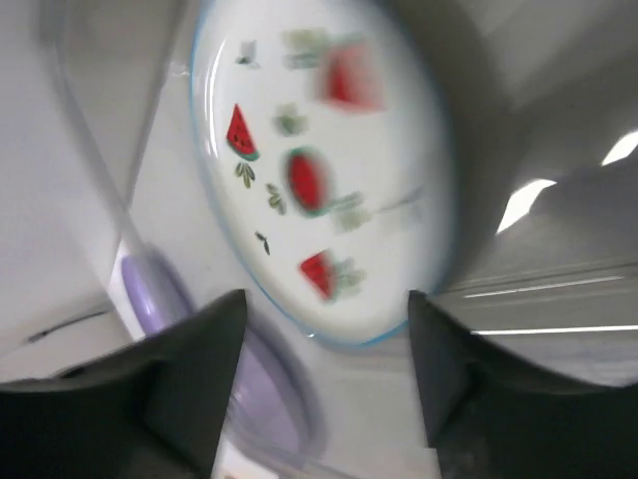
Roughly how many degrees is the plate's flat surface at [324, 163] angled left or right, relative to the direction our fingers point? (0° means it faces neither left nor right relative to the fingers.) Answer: Left by 42 degrees
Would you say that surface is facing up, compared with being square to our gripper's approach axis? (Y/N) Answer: Y
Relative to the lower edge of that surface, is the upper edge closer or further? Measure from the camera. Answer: Closer
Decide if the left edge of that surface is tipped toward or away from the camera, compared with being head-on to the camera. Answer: Away from the camera
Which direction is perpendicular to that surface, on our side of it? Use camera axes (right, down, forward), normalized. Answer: (-0.70, 0.38, -0.61)
